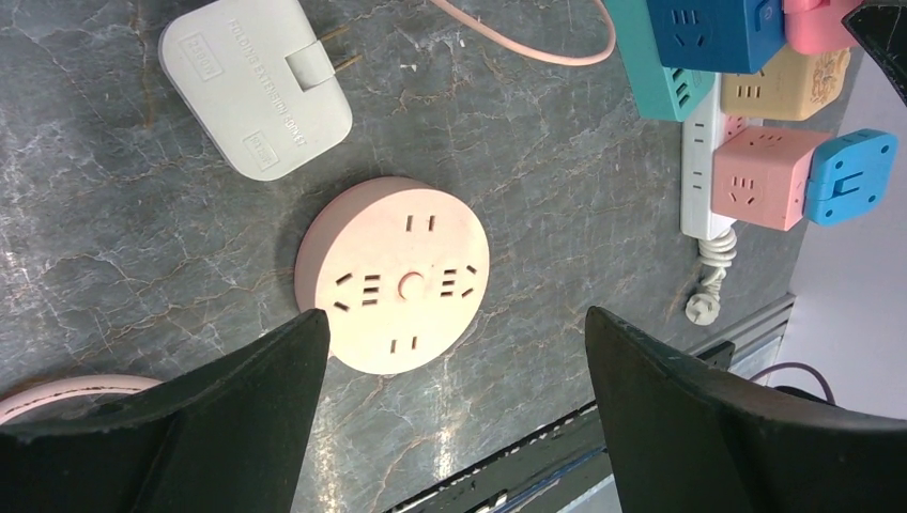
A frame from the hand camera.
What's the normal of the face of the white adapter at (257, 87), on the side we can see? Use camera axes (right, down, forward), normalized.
[0.59, 0.29, -0.75]
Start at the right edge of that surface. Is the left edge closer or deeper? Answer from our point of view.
closer
